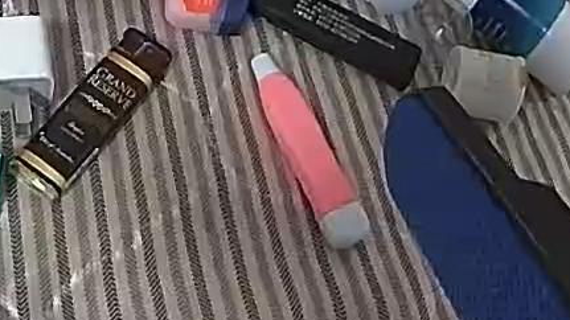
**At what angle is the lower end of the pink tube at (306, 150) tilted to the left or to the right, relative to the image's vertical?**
Right by 28°.

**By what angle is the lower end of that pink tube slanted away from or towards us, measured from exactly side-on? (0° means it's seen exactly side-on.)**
Towards by 17°.

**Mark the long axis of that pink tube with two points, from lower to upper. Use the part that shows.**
(356, 246) and (255, 55)

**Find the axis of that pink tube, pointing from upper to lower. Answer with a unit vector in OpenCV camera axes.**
(0.44, 0.85, -0.29)

